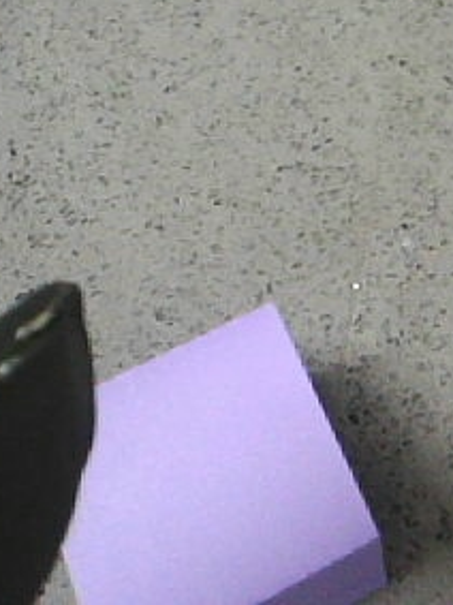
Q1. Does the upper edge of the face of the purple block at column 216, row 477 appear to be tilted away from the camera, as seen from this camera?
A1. Yes.

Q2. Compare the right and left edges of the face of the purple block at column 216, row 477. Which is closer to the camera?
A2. Right.

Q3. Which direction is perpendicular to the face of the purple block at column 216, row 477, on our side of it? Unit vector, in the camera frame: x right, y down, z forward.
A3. [-0.15, -0.37, -0.92]

